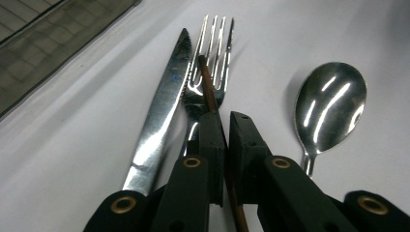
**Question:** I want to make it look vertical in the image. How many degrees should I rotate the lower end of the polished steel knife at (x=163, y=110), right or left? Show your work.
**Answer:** Ends: lower (x=135, y=192); upper (x=190, y=30)
Result: Turn it right by 19 deg

